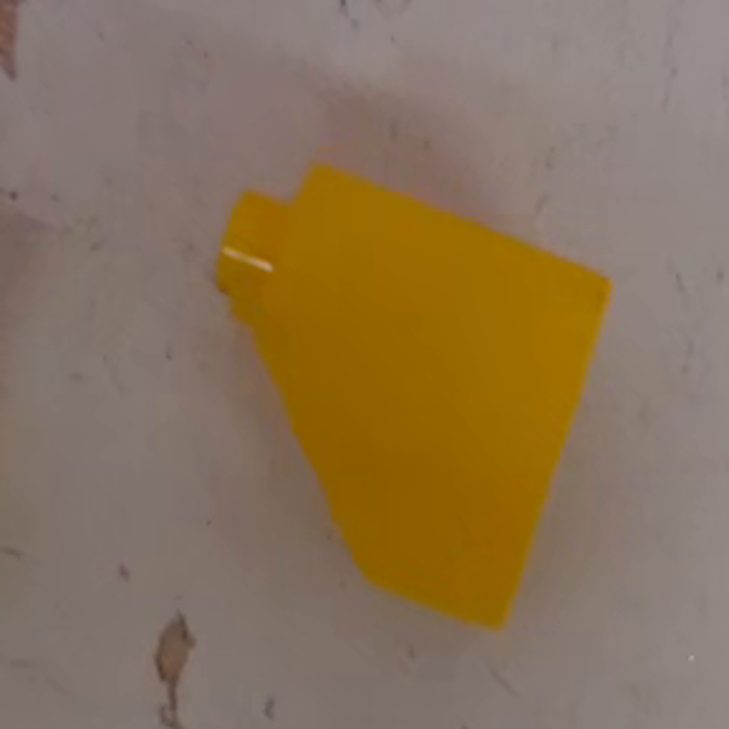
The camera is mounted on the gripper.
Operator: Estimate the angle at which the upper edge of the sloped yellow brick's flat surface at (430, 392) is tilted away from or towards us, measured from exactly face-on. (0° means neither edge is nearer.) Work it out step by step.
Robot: Normal (right, down, forward): [0.00, -0.10, -0.99]
Result: 5° away.
